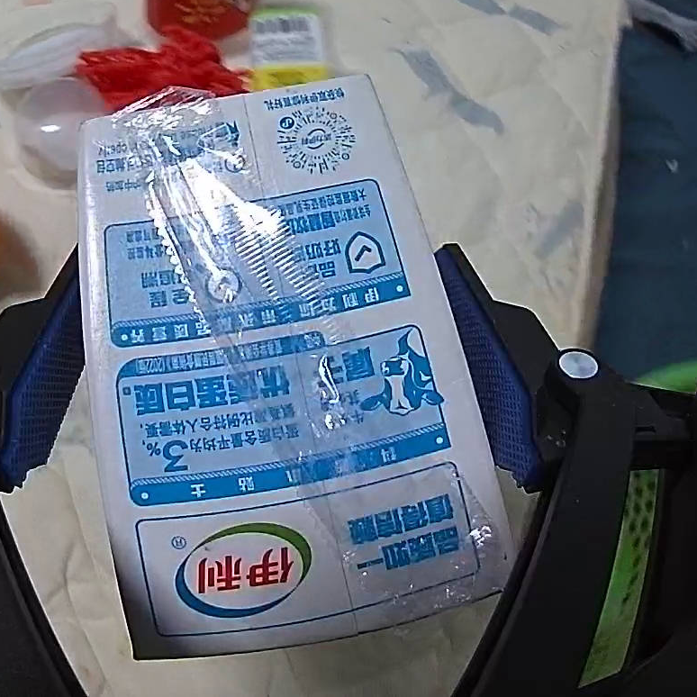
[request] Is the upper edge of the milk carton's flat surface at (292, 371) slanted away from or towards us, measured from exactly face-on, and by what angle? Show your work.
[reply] Normal (right, down, forward): x=0.12, y=-0.17, z=-0.98
Result: 8° away from us
